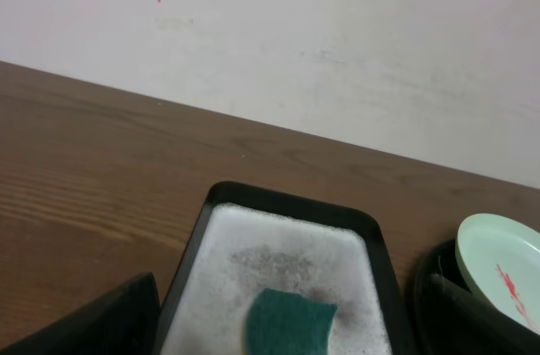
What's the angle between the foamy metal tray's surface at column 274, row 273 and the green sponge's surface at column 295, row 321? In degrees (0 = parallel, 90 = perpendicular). 2°
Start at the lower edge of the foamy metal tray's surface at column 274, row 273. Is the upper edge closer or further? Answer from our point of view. further
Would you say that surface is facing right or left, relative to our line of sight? right
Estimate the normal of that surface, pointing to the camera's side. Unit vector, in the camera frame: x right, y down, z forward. (0.22, -0.82, -0.53)
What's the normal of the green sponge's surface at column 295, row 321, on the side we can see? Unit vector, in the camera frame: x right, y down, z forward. (0.24, -0.80, -0.55)
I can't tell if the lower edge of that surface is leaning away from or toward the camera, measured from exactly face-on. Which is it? toward
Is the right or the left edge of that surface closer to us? left
